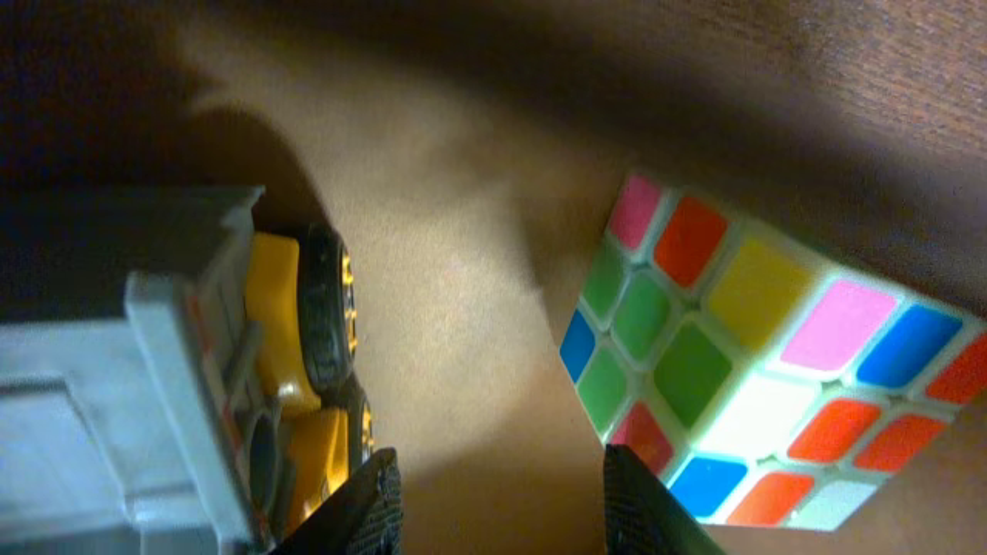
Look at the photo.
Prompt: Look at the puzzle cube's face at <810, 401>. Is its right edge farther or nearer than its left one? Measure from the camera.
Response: Farther.

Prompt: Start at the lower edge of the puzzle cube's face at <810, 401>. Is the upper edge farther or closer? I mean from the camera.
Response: Closer.

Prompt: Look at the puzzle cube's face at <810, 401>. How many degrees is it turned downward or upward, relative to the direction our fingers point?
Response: 5 deg down.

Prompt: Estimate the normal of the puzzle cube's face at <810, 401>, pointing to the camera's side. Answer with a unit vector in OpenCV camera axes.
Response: [0.17, 0.50, -0.85]

